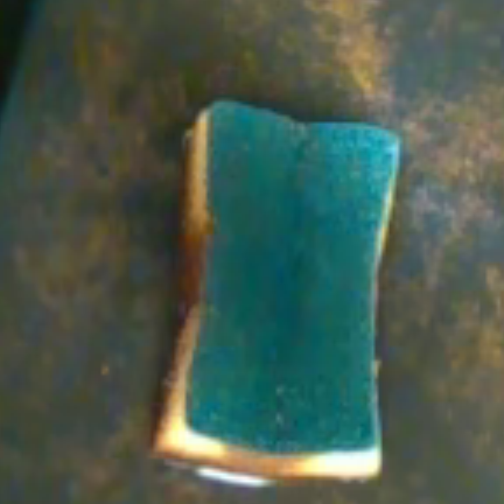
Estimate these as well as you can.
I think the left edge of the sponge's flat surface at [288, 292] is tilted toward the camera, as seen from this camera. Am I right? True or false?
true

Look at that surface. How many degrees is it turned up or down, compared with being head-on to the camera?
20 deg up

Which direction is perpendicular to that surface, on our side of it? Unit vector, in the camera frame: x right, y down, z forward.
[0.15, -0.38, -0.91]

